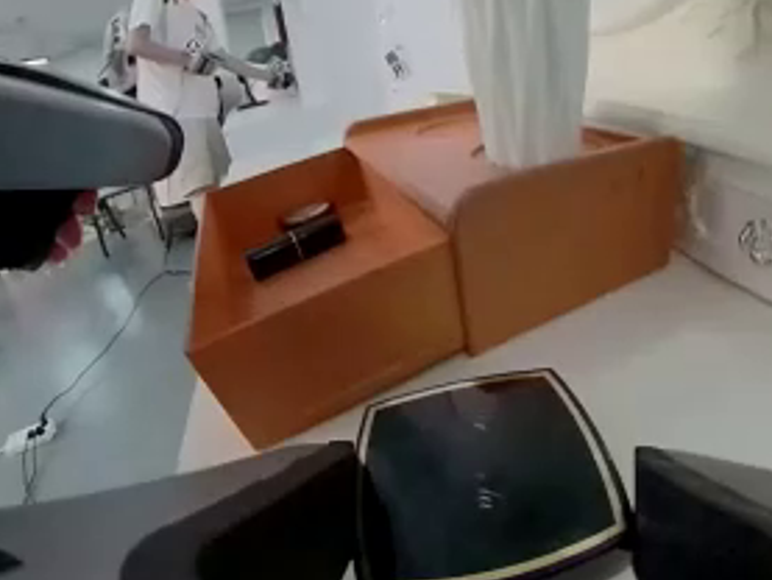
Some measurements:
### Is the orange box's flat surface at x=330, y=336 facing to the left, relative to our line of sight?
no

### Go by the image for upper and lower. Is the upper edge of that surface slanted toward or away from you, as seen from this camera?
toward

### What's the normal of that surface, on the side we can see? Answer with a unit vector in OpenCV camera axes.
(0.35, 0.42, -0.83)

